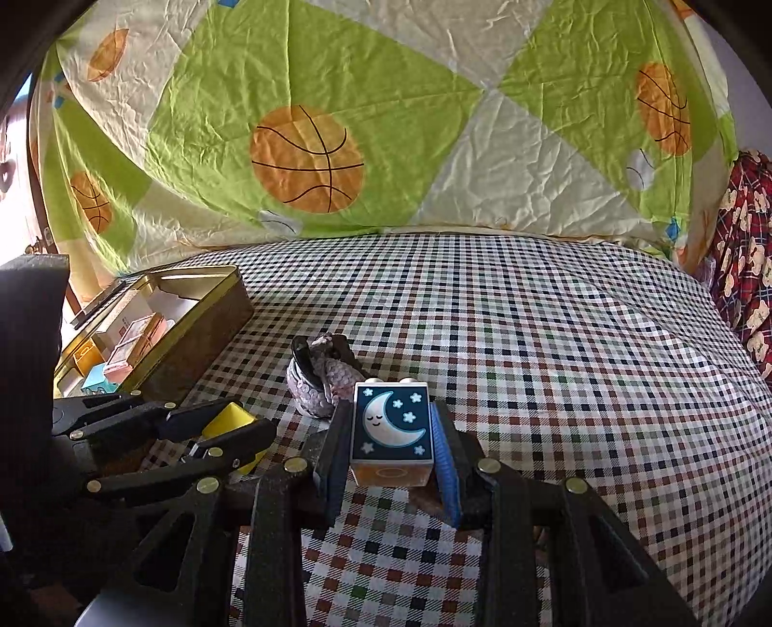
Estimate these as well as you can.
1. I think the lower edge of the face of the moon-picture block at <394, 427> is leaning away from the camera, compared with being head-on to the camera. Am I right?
no
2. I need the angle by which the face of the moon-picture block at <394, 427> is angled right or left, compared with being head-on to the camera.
left by 1 degree
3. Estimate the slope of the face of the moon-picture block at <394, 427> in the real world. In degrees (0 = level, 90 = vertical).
6 degrees
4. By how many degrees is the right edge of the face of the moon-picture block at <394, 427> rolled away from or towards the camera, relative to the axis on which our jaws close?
towards the camera by 2 degrees
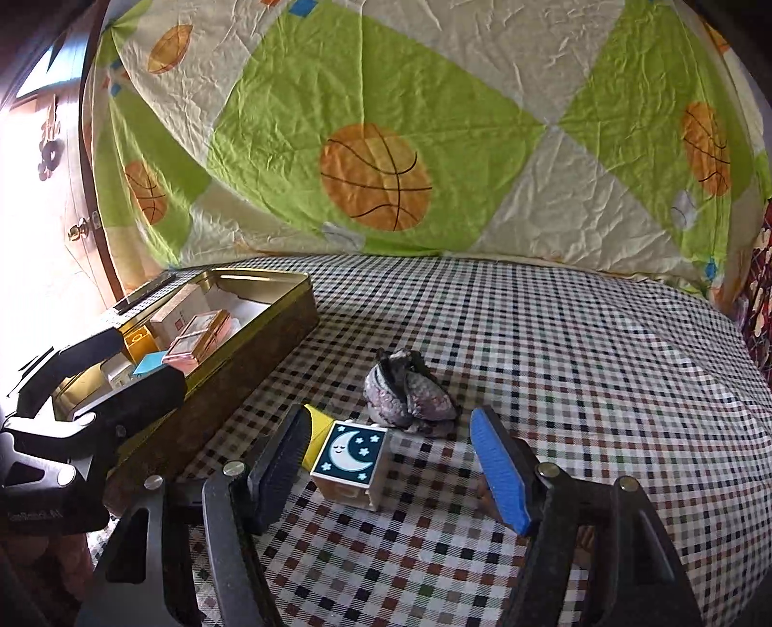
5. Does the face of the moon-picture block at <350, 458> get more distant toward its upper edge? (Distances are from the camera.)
yes
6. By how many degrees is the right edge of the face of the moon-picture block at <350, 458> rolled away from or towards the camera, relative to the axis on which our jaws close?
towards the camera by 5 degrees
